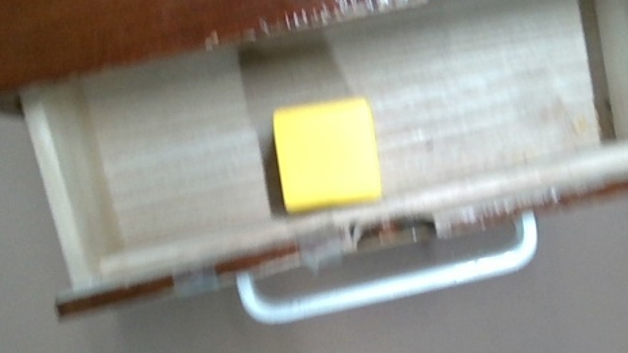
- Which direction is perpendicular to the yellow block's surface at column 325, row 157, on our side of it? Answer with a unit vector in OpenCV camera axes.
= x=-0.02, y=-0.01, z=-1.00
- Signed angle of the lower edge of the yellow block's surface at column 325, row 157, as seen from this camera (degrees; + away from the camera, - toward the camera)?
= -2
